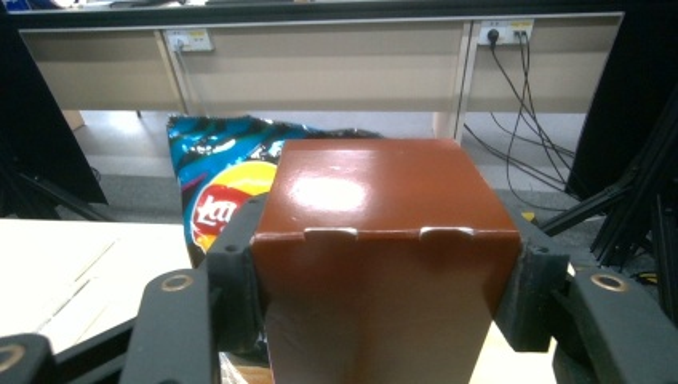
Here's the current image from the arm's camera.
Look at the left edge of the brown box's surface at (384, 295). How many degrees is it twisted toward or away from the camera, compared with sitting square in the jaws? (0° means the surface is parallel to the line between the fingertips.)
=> toward by 1 degree
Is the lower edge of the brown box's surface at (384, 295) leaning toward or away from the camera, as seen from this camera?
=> away
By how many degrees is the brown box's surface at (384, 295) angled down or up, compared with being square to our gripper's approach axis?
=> down by 14 degrees
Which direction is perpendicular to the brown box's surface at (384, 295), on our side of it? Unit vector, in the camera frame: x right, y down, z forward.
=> [0.02, 0.52, -0.85]
